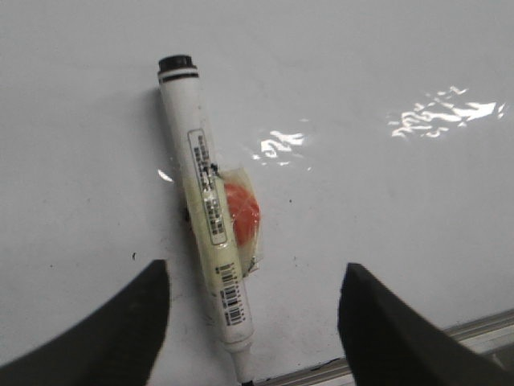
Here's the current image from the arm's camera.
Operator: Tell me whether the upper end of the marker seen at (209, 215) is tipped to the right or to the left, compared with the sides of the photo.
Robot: left
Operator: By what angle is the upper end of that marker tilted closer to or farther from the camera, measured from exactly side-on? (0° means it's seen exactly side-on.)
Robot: closer by 10 degrees
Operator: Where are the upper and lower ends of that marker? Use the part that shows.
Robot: (171, 56) and (248, 385)
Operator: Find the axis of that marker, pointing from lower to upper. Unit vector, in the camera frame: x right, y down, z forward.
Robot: x=-0.22, y=-0.97, z=-0.12
